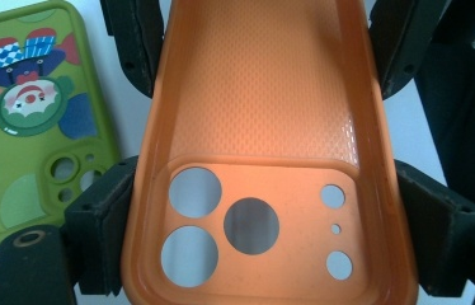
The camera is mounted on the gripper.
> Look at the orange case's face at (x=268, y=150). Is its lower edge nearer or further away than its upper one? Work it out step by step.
Normal (right, down, forward): [0.01, -0.41, -0.91]
Result: nearer
